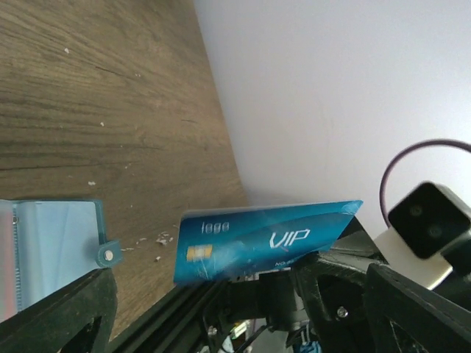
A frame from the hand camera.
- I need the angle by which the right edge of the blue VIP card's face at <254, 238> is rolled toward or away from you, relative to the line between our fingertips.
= Away from me by 17 degrees
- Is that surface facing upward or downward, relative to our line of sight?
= Downward
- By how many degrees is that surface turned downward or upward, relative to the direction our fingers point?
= Downward by 18 degrees
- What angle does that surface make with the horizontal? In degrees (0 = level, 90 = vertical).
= 70 degrees
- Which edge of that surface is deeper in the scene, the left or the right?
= The right edge
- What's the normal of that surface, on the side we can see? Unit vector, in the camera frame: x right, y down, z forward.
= [0.28, 0.64, -0.72]
